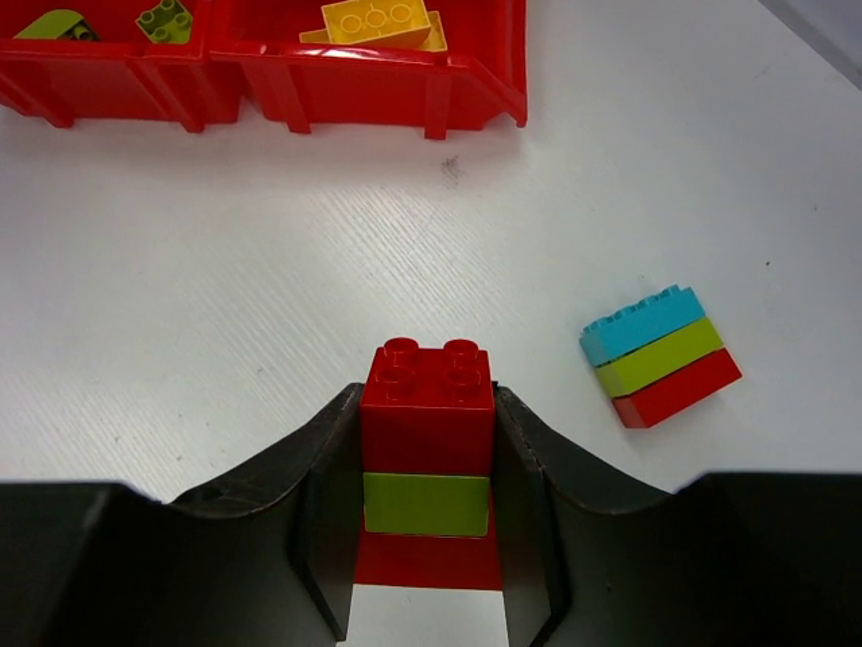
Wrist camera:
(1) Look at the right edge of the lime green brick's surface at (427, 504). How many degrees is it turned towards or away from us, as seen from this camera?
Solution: Towards us by 4°
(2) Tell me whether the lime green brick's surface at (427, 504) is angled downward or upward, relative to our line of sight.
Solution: Downward
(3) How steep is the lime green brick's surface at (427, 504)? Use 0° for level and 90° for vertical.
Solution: 35°
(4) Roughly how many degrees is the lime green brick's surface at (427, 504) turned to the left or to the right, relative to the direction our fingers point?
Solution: To the left by 3°
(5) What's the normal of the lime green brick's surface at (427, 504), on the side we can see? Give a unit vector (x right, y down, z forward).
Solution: [-0.05, 0.40, -0.92]
